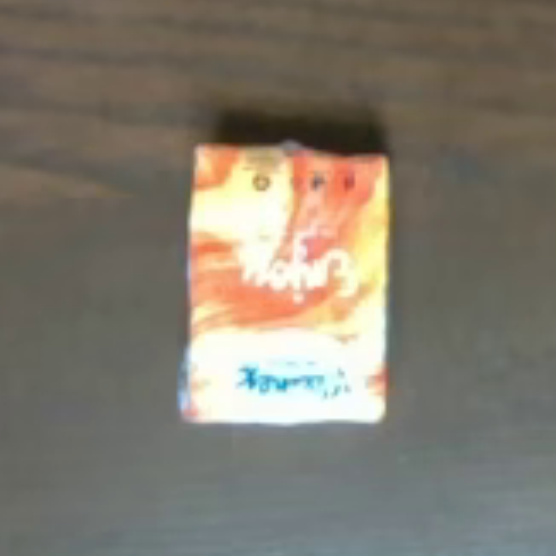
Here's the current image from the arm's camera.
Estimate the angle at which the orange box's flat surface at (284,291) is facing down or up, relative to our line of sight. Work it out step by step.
Normal (right, down, forward): x=-0.10, y=-0.05, z=-0.99
Result: 2° up.
